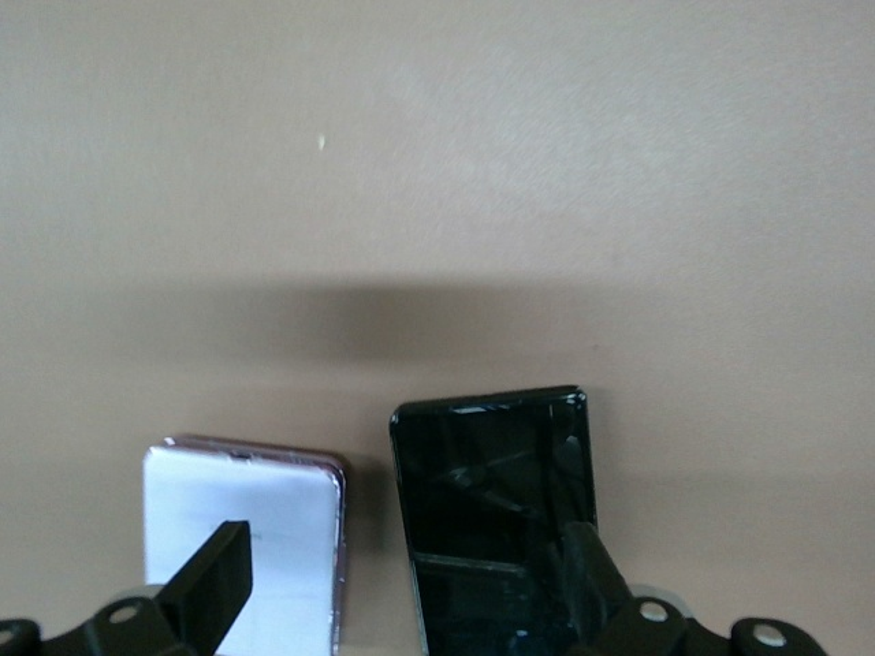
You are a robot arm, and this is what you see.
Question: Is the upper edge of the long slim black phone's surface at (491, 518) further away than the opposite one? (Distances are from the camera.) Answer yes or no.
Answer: No.

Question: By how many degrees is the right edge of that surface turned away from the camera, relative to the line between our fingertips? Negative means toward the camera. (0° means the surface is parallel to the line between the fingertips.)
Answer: -2

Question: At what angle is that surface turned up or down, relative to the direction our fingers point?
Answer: 5 degrees down.

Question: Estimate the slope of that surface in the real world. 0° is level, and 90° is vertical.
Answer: 2 degrees.

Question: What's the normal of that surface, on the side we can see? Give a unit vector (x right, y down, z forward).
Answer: (-0.04, 0.16, -0.99)

